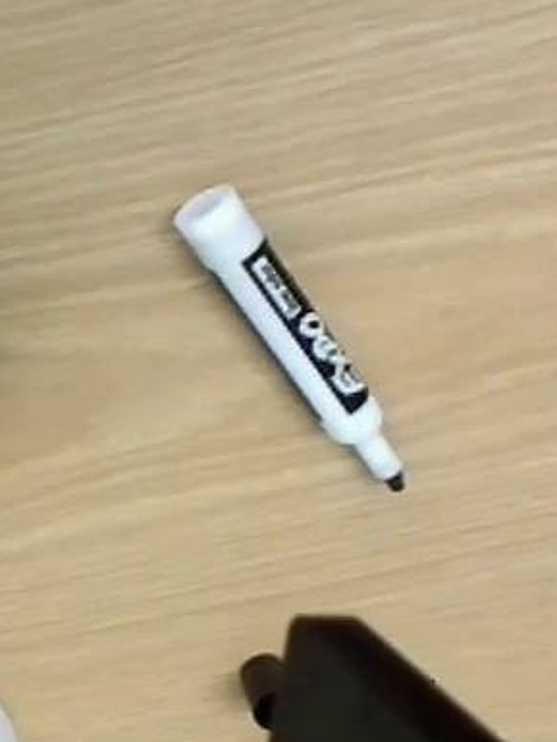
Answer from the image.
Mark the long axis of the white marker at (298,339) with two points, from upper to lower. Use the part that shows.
(198,194) and (400,489)
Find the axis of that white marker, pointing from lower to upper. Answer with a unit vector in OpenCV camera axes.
(-0.47, -0.73, -0.49)
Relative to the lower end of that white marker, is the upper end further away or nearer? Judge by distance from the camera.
Nearer
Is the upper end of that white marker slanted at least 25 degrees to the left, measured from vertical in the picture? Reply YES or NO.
YES
